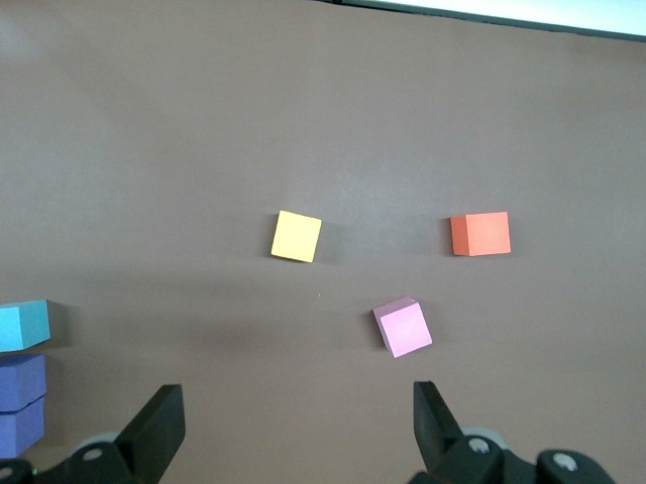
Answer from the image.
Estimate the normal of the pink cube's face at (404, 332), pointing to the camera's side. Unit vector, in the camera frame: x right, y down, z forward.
[0.05, 0.02, -1.00]

